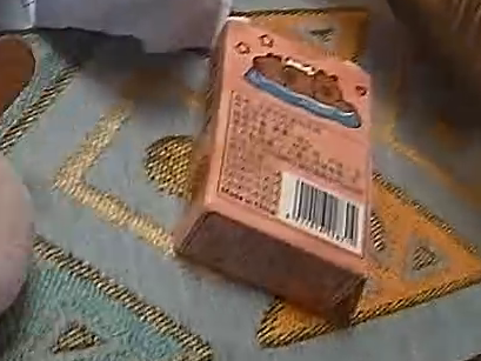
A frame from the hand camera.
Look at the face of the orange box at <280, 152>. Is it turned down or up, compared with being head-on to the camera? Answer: Up.
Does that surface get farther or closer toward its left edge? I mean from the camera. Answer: Closer.
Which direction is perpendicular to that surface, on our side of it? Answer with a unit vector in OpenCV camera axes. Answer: x=0.36, y=-0.55, z=-0.75
